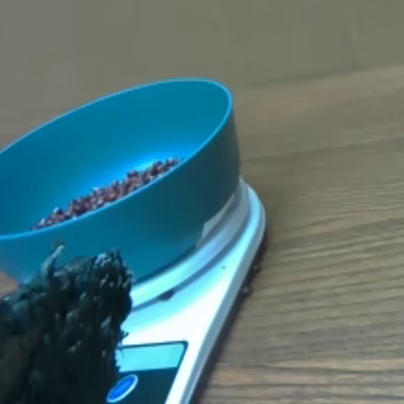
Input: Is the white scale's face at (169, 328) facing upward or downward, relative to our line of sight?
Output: up
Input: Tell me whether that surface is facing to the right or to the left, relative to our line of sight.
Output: left
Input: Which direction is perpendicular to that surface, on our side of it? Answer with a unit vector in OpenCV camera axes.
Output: x=-0.36, y=-0.75, z=-0.56
